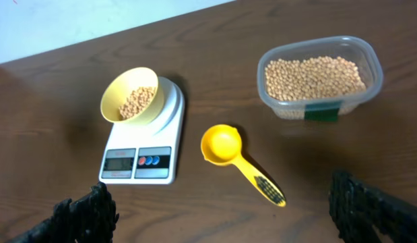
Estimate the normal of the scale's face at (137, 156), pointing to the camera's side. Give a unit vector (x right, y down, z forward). x=-0.32, y=-0.40, z=-0.86
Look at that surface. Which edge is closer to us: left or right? the right edge
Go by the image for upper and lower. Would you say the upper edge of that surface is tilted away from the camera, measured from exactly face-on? yep
